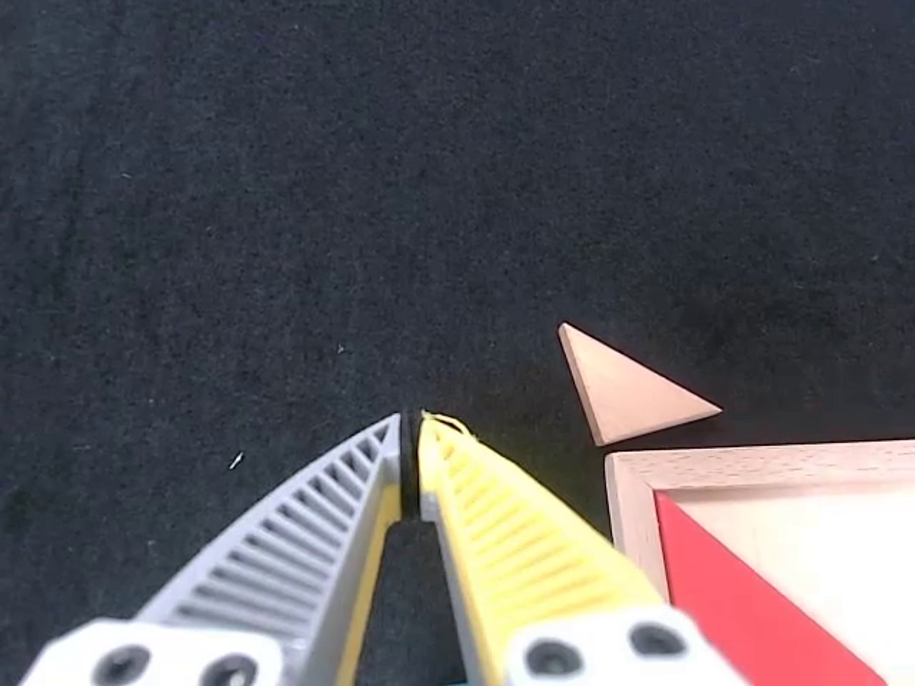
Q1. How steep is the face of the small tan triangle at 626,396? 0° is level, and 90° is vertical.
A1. 3°.

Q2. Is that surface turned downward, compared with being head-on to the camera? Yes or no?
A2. No.

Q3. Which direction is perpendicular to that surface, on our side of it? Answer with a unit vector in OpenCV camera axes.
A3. [0.04, -0.31, -0.95]

